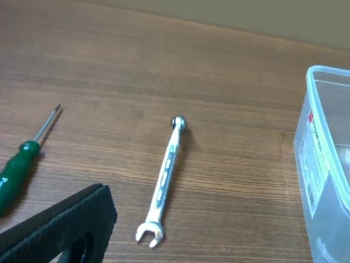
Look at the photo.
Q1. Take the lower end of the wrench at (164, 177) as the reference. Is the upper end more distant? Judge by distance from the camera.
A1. yep

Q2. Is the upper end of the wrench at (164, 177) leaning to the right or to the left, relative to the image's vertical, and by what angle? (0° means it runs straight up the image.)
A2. 15° to the right

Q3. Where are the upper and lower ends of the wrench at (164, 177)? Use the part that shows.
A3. (181, 115) and (146, 247)

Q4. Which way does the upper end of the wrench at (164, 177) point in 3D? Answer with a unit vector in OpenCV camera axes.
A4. x=0.18, y=-0.72, z=0.67

